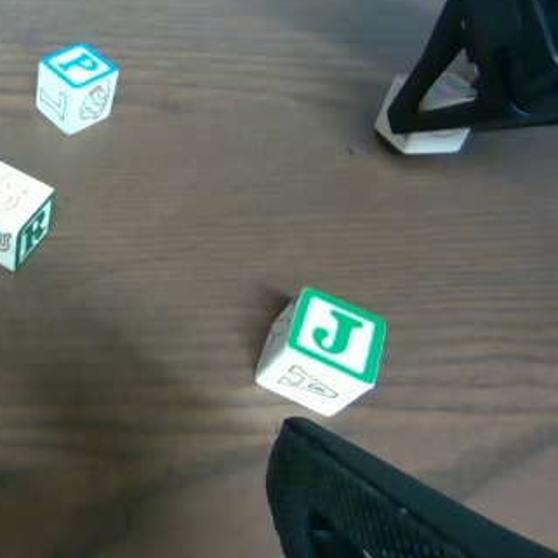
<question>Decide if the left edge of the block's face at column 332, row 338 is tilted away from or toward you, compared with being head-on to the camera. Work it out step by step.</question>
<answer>Normal (right, down, forward): [0.37, -0.53, -0.76]
Result: Toward me.</answer>
